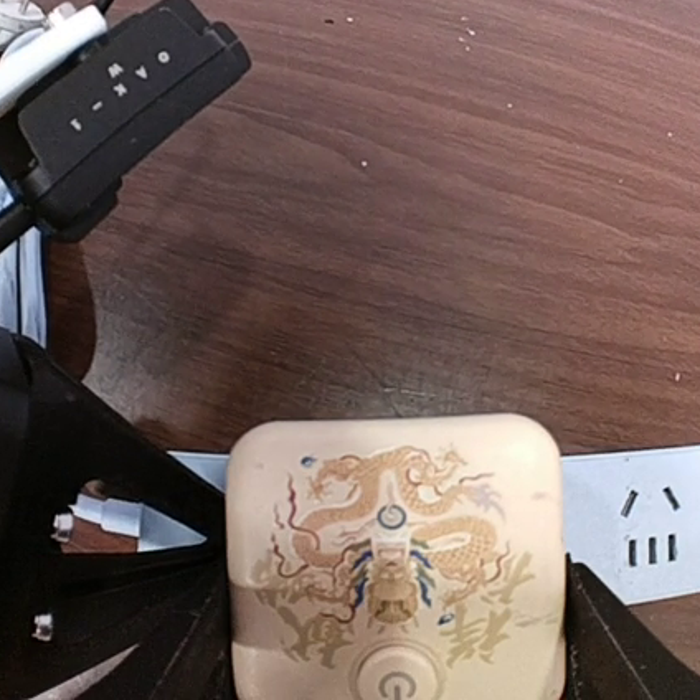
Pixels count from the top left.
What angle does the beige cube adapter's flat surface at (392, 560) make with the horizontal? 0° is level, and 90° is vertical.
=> 6 degrees
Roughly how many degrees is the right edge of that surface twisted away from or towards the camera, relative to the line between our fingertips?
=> 1 degree away
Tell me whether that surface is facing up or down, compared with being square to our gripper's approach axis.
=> up
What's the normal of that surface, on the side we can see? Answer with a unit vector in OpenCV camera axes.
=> [-0.07, -0.22, -0.97]
